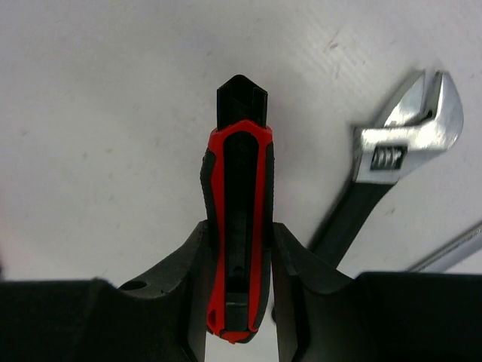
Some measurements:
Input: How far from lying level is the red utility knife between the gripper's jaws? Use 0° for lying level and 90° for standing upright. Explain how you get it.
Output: Ends: upper <236, 75>; lower <243, 342>
Axis, lower to upper (right, down, forward): x=-0.02, y=-0.94, z=-0.33
Up: x=-0.07, y=0.44, z=-0.89
Result: 7°
